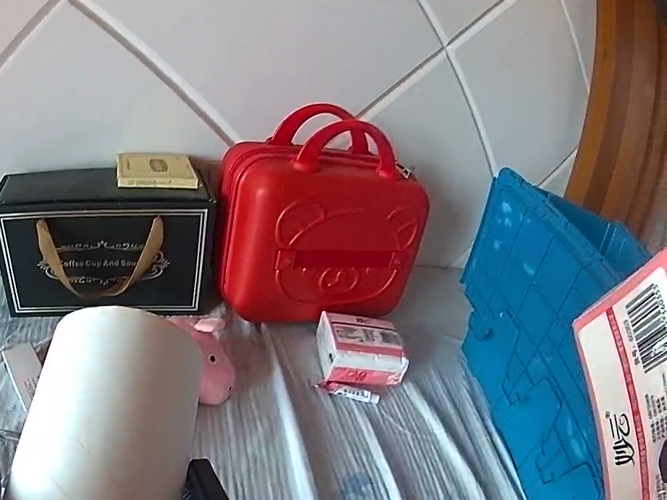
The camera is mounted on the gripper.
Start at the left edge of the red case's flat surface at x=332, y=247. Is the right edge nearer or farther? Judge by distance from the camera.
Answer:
farther
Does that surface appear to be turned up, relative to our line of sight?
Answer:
nope
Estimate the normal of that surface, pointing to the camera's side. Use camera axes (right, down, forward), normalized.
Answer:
[0.46, 0.49, -0.74]
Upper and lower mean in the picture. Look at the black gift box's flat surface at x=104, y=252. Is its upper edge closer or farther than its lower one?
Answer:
closer
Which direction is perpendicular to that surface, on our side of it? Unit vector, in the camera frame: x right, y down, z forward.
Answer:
[0.37, 0.53, -0.77]
